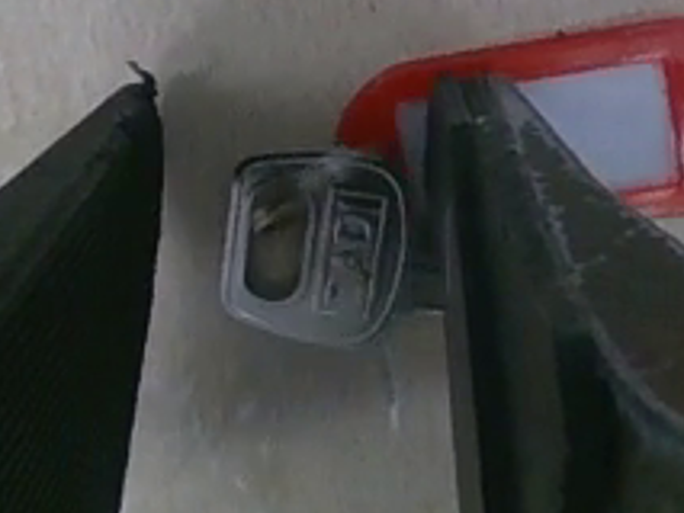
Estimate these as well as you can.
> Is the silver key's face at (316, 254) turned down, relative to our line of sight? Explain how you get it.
Normal (right, down, forward): [-0.05, 0.40, -0.91]
Result: Yes.
